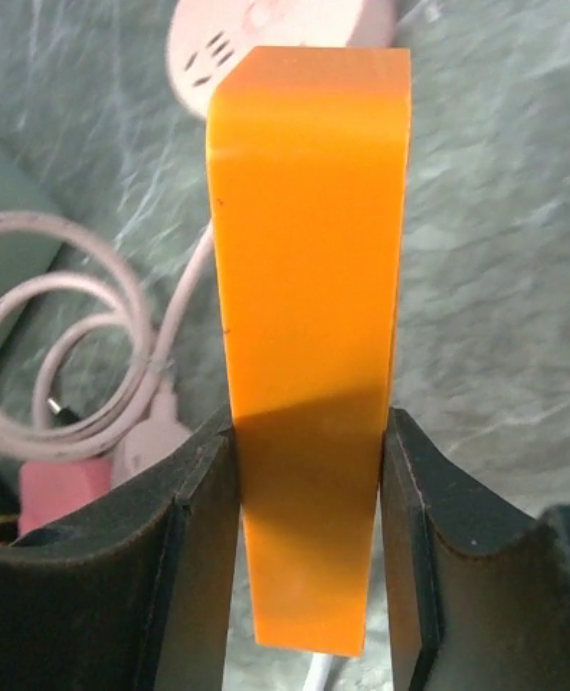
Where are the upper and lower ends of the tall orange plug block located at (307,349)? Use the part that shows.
(305,46) and (310,656)
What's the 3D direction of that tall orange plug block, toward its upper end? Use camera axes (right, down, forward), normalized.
(-0.03, -0.80, -0.59)
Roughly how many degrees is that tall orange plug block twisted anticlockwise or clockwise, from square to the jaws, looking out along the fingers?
2 deg clockwise
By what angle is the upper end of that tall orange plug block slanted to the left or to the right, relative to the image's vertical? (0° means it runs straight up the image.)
0 deg
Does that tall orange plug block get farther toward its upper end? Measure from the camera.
No
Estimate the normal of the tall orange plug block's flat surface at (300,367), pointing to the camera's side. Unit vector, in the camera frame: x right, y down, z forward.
(-0.14, 0.60, -0.79)
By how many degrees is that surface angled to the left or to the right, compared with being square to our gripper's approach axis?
4 deg to the left
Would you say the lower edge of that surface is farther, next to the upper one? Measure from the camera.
Yes
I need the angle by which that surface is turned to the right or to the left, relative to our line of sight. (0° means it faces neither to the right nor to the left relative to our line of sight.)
9 deg to the left
